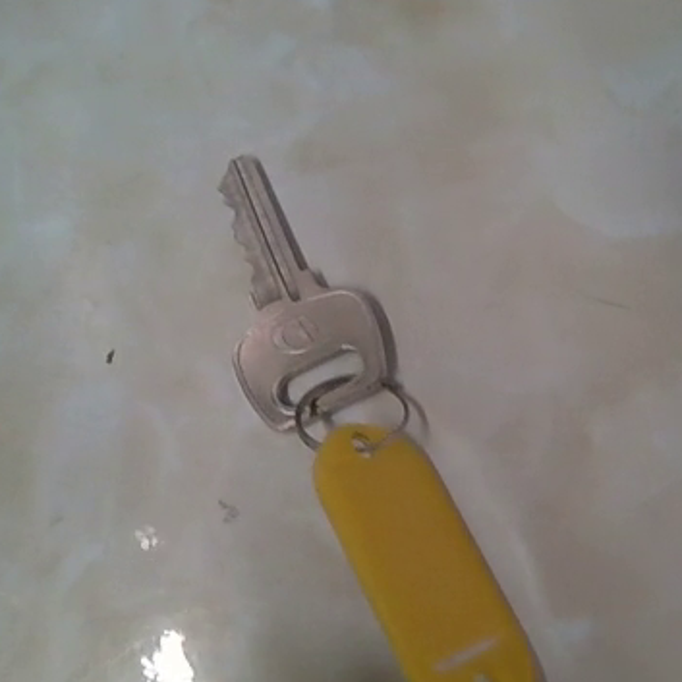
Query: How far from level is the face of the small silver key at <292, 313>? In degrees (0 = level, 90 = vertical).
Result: 1 degree
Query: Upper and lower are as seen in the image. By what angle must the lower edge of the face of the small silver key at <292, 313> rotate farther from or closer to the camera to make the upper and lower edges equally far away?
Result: turn it farther from the camera by 26 degrees
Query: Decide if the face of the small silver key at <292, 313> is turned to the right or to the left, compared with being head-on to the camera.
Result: left
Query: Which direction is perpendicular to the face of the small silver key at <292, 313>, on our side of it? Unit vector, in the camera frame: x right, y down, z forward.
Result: [-0.24, -0.40, -0.89]
